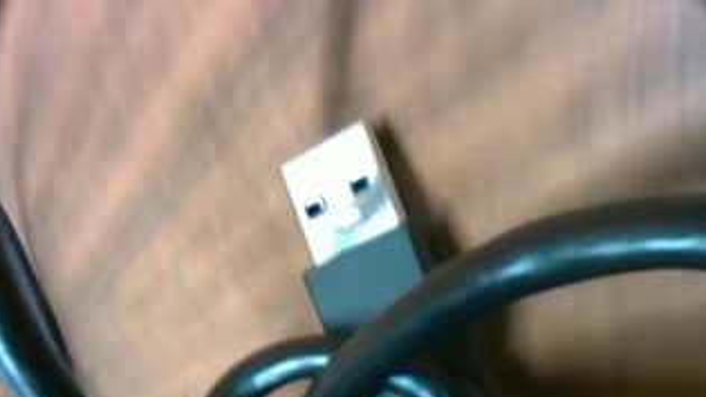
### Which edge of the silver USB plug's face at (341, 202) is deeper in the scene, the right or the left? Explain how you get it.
Normal (right, down, forward): (-0.69, 0.18, -0.70)
Result: The left edge

